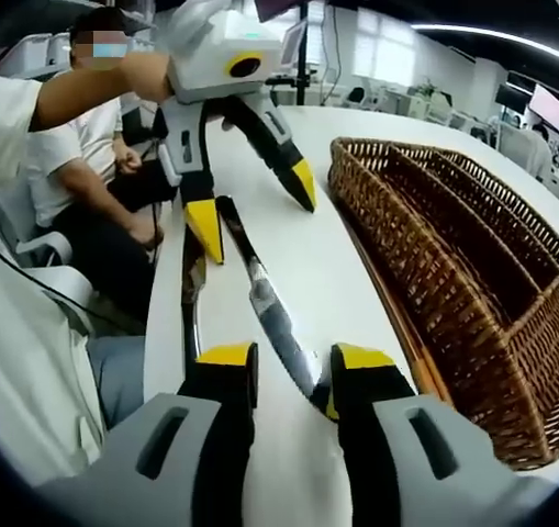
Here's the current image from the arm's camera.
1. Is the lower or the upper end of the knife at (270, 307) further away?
The upper end
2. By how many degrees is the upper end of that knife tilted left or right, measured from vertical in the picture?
26° left
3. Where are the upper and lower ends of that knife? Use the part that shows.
(222, 195) and (326, 414)
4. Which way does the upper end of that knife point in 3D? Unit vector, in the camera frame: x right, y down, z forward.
[-0.39, -0.69, 0.62]
